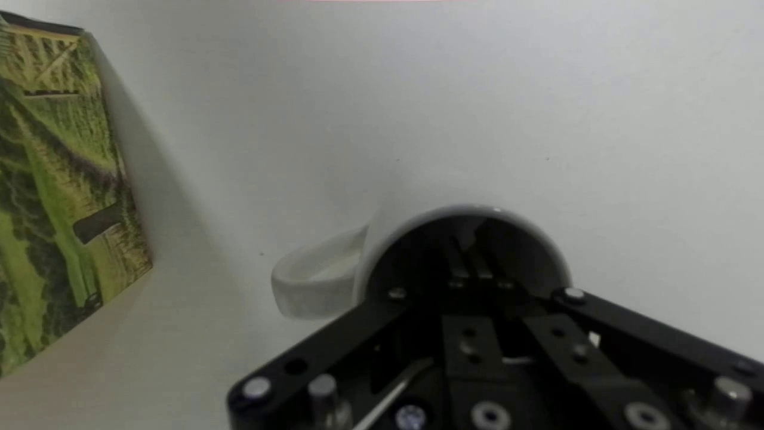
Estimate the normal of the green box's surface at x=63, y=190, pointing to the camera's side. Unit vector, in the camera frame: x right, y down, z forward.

x=1.00, y=-0.09, z=-0.02

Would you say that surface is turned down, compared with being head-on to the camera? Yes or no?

No.

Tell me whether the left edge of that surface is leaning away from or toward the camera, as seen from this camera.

Toward.

